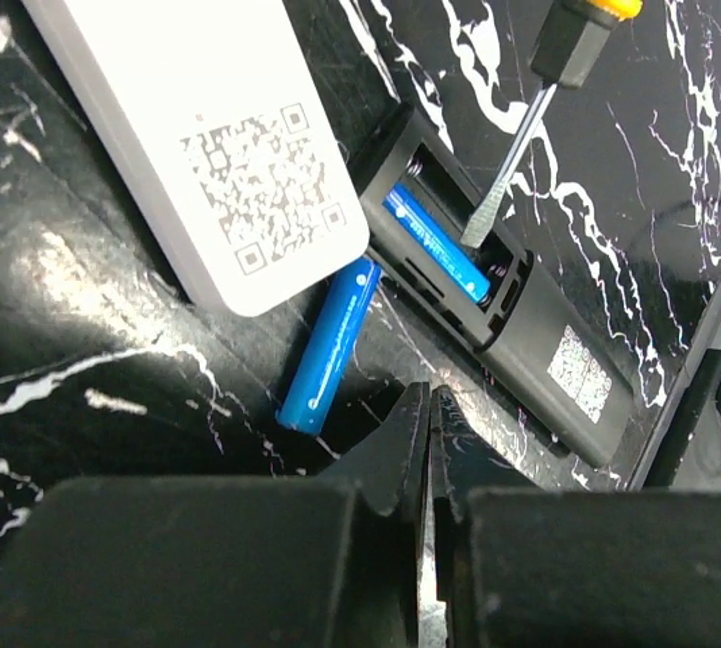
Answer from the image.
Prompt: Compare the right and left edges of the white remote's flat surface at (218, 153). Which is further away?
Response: The right edge.

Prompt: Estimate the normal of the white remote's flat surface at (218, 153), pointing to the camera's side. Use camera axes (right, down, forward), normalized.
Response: [0.55, 0.08, -0.83]

